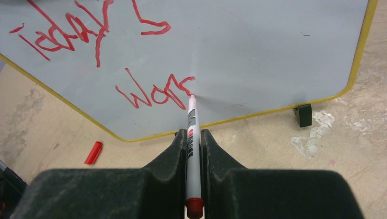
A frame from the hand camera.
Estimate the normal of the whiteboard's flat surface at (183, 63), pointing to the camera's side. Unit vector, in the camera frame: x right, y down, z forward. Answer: x=-0.02, y=0.78, z=-0.63
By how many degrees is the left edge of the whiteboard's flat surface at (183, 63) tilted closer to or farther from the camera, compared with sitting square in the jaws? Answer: 0°.
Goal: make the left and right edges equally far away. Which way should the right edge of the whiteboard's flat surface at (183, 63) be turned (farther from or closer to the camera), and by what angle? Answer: Turn it farther from the camera by 4°.
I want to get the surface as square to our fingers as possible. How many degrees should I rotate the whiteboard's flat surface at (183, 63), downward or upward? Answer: Turn it up by 5°.
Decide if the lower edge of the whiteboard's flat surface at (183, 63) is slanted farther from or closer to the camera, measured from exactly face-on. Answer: Farther.
